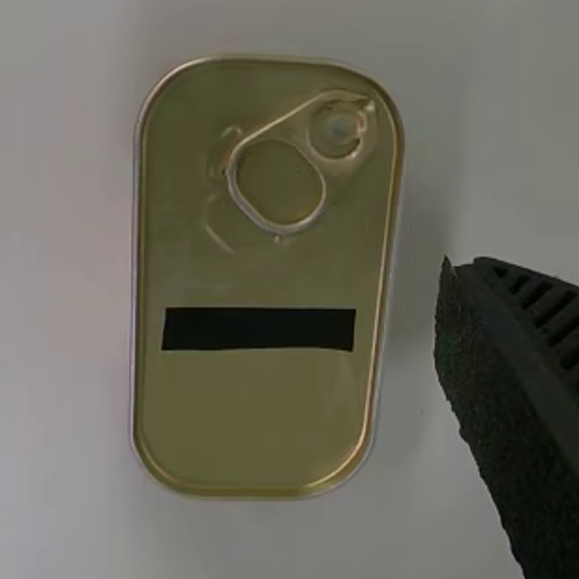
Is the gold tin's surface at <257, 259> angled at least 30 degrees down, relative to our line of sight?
No.

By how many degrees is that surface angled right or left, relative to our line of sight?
Right by 7 degrees.

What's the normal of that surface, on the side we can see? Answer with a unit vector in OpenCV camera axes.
[0.15, 0.35, -0.92]

